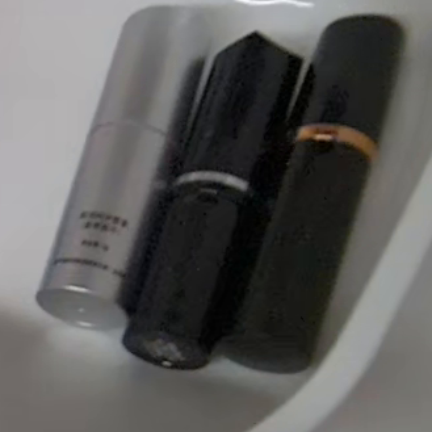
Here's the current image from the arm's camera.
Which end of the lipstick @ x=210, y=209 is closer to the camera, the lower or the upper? Lower
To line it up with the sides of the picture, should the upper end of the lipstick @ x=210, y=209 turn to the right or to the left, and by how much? Turn it 17 deg left
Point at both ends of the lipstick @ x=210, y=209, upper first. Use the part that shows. x=261, y=34 and x=163, y=366
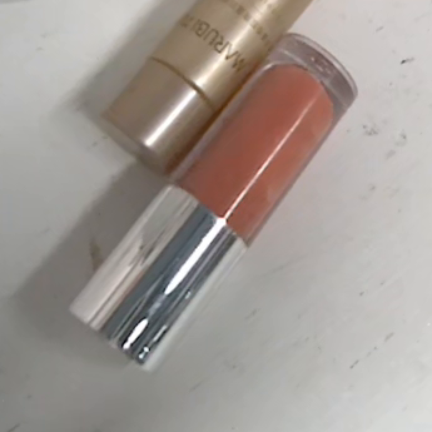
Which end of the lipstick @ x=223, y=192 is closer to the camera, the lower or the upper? Lower
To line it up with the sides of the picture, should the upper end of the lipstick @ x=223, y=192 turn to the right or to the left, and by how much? Turn it 36 deg left
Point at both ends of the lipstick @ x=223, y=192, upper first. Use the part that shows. x=327, y=52 and x=111, y=345
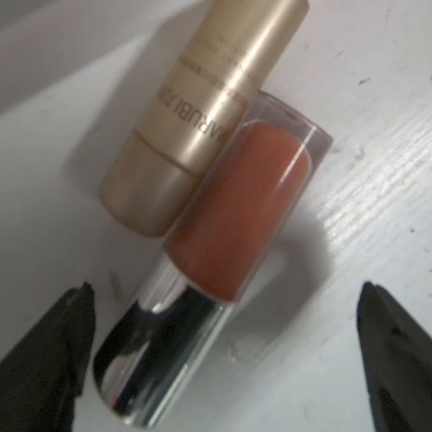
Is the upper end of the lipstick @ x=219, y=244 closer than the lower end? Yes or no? Yes
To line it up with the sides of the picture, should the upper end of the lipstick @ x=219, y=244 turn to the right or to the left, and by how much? Turn it 30 deg left
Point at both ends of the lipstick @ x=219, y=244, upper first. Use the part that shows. x=296, y=111 and x=117, y=417
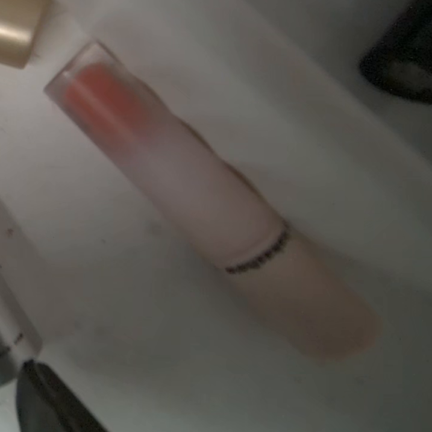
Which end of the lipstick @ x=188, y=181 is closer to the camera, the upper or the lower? Upper
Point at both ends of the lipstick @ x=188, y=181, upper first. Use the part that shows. x=69, y=62 and x=358, y=352
